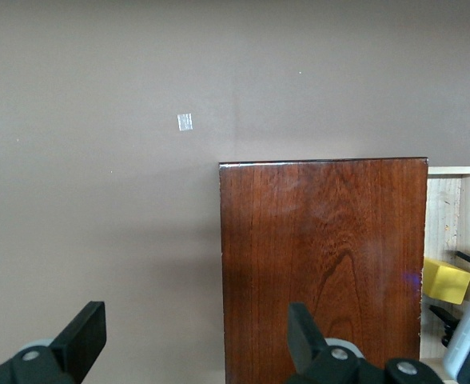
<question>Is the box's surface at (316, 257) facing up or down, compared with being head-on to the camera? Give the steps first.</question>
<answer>Normal (right, down, forward): x=0.07, y=0.10, z=-0.99
Result: down</answer>
